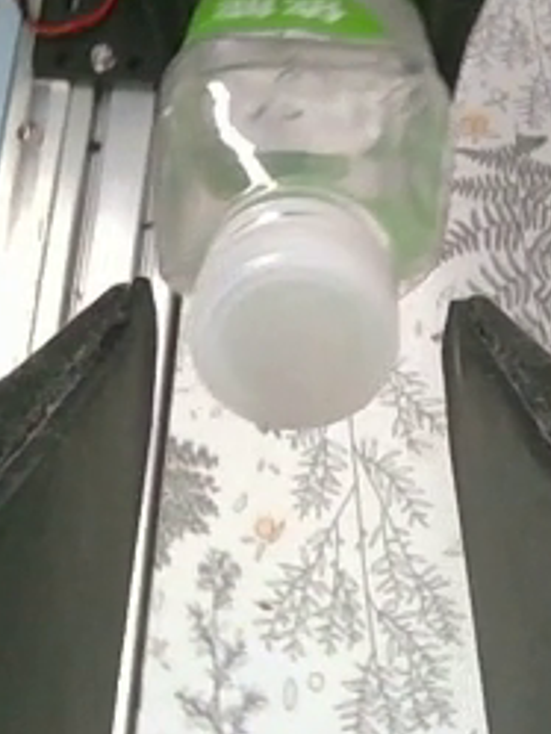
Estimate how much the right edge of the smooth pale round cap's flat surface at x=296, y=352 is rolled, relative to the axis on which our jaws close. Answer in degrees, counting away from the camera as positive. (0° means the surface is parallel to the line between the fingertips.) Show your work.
Normal (right, down, forward): [0.04, 0.56, -0.83]
Line between the fingertips: [1.00, 0.01, -0.03]
Result: 4
